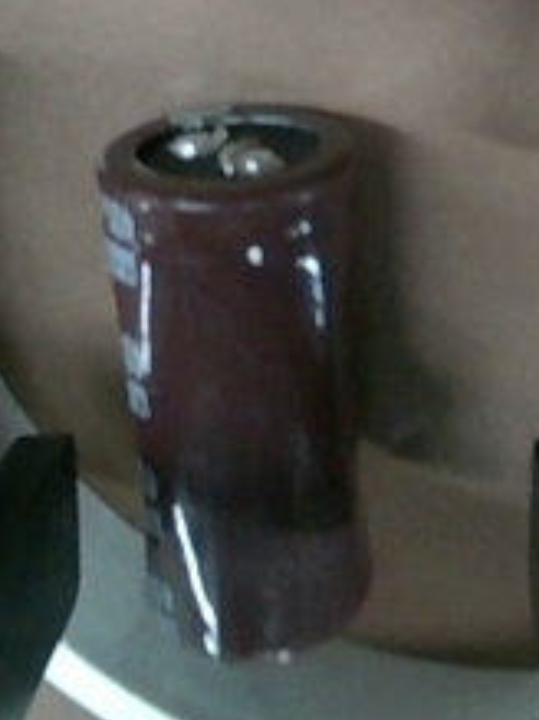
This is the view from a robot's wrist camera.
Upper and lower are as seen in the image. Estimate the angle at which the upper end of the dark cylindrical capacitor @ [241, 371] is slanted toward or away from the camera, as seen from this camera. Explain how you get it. Ends: upper [208, 109]; lower [277, 657]
Axis, lower to upper (right, down, forward): (-0.11, -0.89, -0.45)
Result: 28° toward
